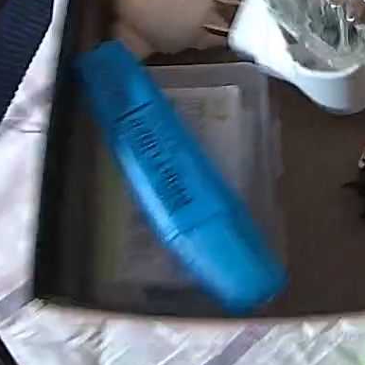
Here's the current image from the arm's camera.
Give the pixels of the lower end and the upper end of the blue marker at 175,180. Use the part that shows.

263,303 and 97,47

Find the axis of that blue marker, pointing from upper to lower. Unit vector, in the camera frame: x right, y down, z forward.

x=0.48, y=0.81, z=-0.33

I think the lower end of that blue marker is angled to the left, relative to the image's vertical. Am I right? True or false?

false

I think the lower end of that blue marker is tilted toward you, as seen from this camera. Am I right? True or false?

true

